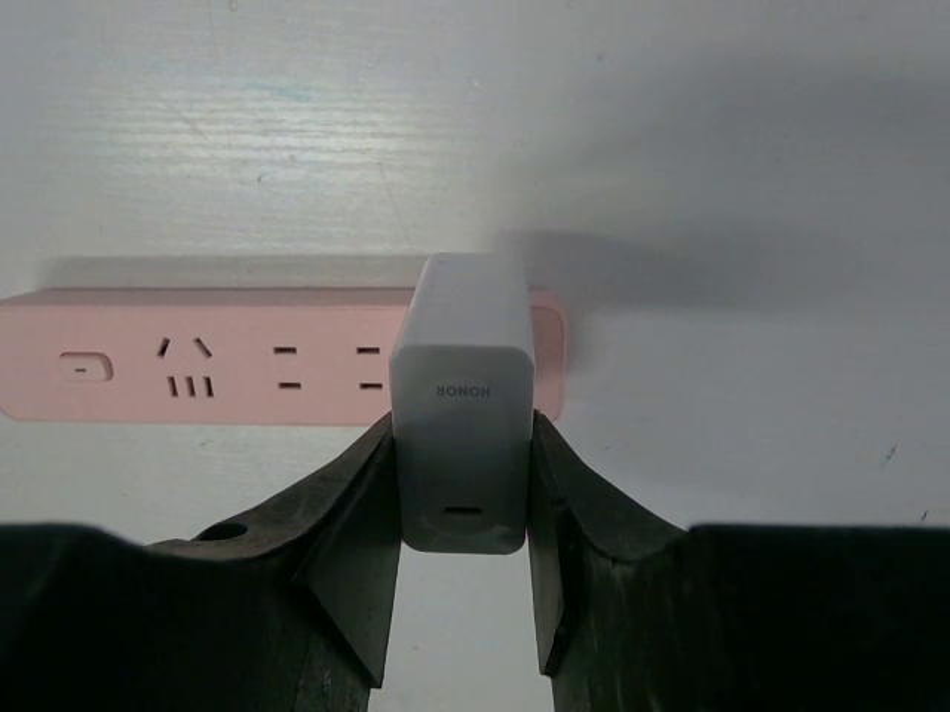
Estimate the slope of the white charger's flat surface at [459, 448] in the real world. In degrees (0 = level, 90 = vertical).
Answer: 2 degrees.
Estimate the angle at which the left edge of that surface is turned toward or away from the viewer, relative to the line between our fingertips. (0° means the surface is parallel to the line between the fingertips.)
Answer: 0 degrees.
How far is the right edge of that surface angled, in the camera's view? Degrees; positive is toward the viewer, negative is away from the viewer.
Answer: 4
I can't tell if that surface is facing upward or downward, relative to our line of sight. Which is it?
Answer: Down.
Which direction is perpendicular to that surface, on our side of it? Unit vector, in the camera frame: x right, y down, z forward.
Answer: (-0.04, 0.36, -0.93)
